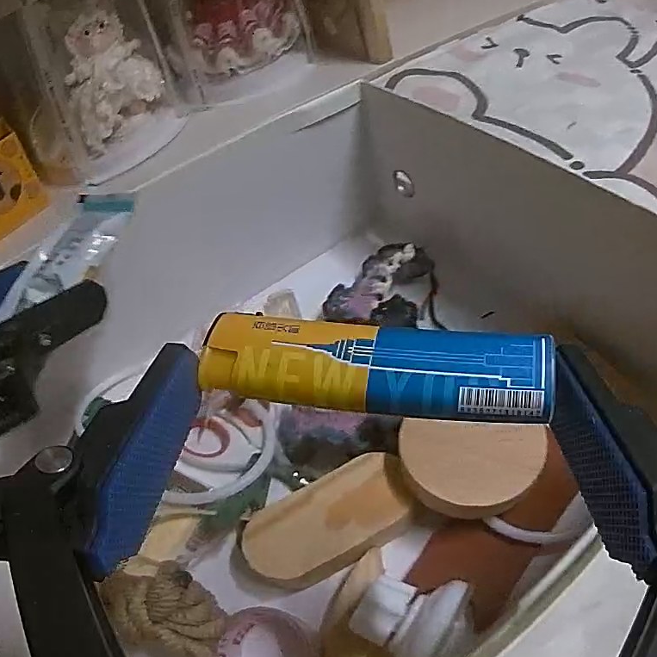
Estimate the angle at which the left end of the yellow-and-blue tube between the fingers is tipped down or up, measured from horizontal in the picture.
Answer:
Up by 8 degrees.
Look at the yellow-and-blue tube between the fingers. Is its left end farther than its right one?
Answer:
Yes.
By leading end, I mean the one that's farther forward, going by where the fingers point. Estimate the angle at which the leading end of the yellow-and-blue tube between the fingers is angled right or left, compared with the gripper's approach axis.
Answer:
Left by 75 degrees.
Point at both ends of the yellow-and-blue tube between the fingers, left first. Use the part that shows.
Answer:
[202, 339] and [555, 388]
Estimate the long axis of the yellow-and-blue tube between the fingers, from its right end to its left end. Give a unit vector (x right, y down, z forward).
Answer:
x=-0.94, y=-0.13, z=0.31
